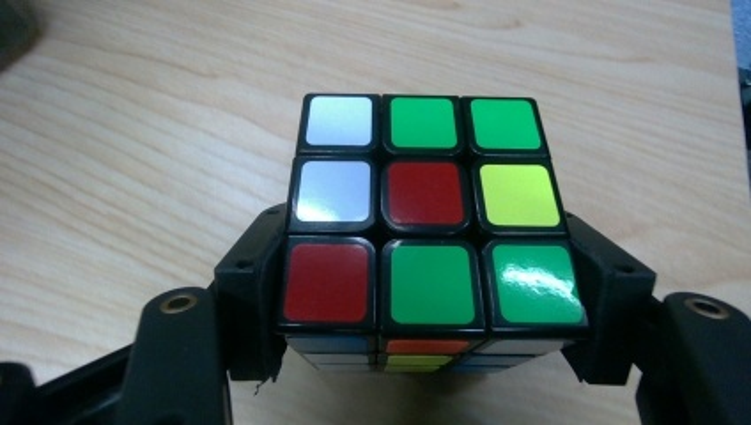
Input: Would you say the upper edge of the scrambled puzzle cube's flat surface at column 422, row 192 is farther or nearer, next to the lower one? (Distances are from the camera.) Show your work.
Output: Normal (right, down, forward): [0.01, -0.41, -0.91]
Result: Farther
